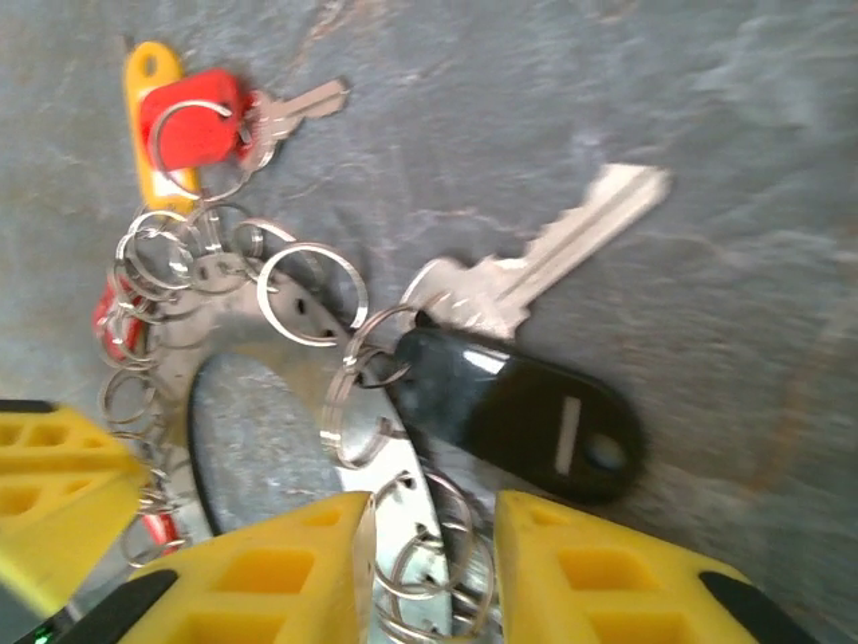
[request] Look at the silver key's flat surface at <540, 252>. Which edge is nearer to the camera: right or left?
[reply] right
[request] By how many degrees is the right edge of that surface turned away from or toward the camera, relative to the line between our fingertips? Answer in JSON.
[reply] {"direction": "toward", "degrees": 40}
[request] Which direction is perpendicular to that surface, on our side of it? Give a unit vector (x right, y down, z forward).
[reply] (-0.64, 0.15, -0.75)
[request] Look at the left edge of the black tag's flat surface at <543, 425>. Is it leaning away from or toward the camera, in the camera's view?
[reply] away
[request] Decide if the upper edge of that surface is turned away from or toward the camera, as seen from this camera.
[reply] toward
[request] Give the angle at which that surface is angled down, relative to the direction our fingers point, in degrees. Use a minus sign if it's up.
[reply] -12
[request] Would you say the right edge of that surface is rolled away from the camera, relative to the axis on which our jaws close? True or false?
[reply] false
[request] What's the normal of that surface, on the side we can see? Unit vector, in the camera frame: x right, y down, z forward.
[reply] (-0.60, 0.21, -0.77)
